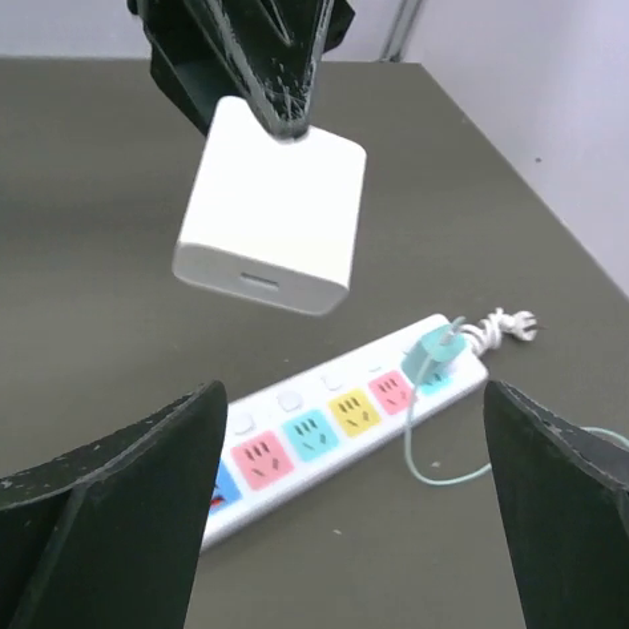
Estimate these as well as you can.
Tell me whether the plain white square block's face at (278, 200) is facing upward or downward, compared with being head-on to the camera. up
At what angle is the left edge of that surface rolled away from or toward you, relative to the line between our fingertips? toward by 19 degrees
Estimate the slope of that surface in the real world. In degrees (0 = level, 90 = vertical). 18 degrees
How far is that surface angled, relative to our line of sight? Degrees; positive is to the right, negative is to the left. 13
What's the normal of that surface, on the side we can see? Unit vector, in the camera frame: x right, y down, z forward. [0.25, -0.30, -0.92]
